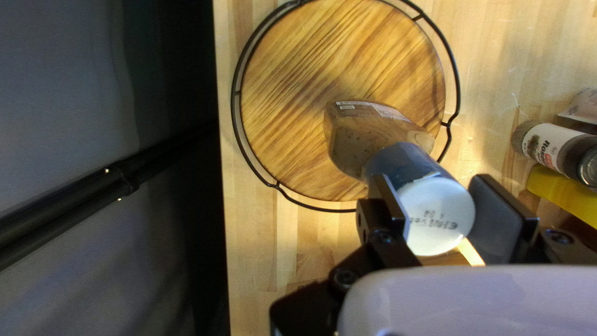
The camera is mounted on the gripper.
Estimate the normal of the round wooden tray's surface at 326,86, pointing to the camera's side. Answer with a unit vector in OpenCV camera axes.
[-0.05, 0.29, -0.96]
